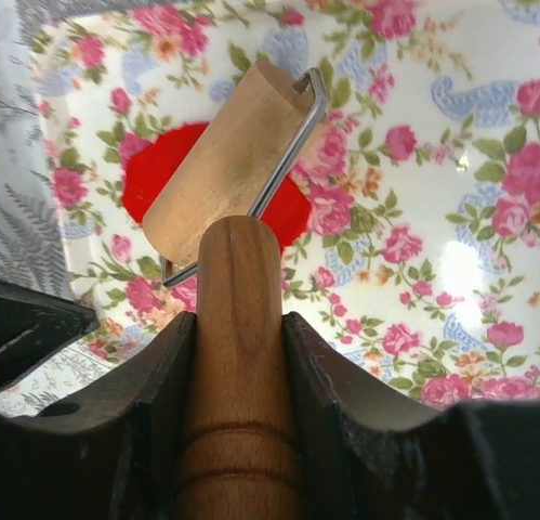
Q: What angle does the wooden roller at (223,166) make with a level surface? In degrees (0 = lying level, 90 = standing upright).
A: 1 deg
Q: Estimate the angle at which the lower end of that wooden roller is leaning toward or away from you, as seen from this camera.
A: 24 deg away
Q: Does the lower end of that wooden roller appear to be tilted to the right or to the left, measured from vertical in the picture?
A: left
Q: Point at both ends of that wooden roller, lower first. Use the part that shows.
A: (155,249) and (294,79)
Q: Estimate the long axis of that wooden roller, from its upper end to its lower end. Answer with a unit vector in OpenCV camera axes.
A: (-0.64, 0.62, 0.46)
